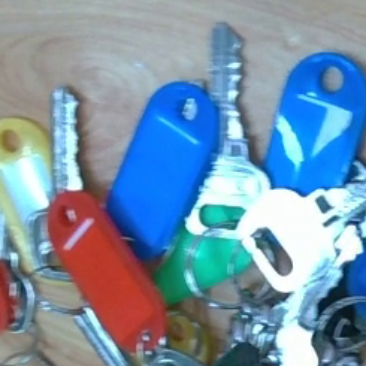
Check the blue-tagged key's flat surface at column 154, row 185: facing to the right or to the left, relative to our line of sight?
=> to the left
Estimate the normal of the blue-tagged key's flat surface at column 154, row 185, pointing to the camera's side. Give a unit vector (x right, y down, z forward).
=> x=-0.51, y=0.10, z=-0.85
